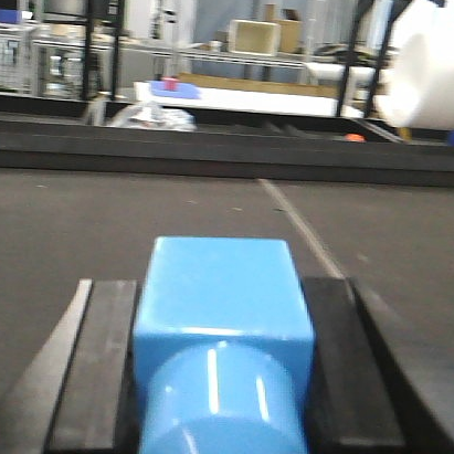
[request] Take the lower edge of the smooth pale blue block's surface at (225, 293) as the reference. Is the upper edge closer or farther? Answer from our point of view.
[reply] farther
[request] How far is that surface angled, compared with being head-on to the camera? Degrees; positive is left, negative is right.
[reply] -9
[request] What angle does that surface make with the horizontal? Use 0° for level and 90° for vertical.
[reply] 4 degrees
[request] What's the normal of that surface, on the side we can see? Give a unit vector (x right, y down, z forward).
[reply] (0.08, -0.89, -0.45)
